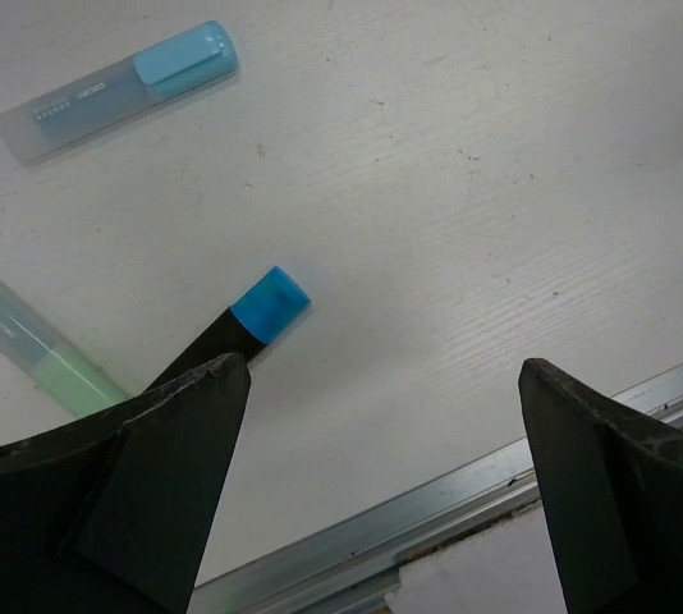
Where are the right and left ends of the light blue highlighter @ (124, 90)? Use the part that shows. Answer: (231, 41) and (4, 143)
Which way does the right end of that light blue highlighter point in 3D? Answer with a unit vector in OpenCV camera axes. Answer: (0.91, -0.39, -0.14)
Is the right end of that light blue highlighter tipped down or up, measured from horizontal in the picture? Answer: up
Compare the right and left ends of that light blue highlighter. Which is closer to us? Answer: right
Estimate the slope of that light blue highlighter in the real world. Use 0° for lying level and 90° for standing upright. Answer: 4 degrees
